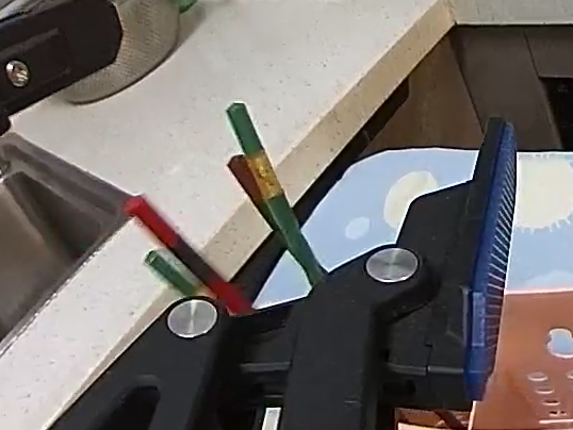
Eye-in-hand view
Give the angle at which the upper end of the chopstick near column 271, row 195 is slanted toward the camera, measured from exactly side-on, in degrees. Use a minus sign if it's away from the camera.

17

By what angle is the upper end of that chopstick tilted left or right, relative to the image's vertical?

25 deg left

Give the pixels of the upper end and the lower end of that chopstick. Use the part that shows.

column 231, row 104 and column 316, row 284

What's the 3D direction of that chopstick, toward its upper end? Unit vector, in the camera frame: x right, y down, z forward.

(-0.40, -0.86, -0.32)

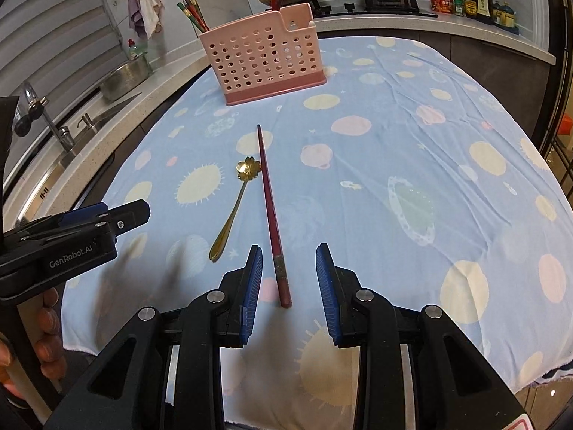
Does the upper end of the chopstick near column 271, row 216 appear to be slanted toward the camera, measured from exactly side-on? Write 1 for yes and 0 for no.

0

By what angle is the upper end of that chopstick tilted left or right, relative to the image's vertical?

9 deg left

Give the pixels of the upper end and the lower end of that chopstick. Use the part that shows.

column 258, row 124 and column 286, row 308

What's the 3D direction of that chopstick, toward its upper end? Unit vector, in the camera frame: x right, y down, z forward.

(-0.16, -0.77, 0.62)

